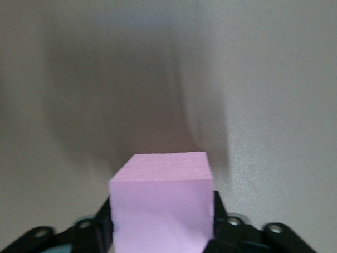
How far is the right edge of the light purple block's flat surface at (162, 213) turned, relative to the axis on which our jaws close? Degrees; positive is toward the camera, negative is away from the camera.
4
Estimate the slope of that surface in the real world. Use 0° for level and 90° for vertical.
1 deg
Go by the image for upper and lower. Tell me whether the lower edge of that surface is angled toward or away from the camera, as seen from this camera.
away
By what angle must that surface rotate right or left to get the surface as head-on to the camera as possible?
turn it right by 8 deg
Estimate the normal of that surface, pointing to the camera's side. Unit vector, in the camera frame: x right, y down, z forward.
(-0.11, 0.11, -0.99)
